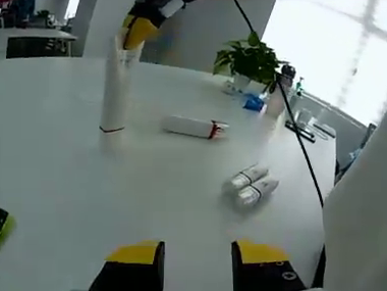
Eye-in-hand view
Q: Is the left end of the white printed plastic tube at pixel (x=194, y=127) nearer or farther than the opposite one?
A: Nearer.
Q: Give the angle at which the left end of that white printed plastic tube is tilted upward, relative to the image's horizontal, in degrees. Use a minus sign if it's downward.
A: 8
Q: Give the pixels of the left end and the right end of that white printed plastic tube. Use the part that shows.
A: (x=161, y=122) and (x=227, y=131)
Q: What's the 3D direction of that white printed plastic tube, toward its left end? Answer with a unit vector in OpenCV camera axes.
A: (-0.93, -0.10, -0.35)
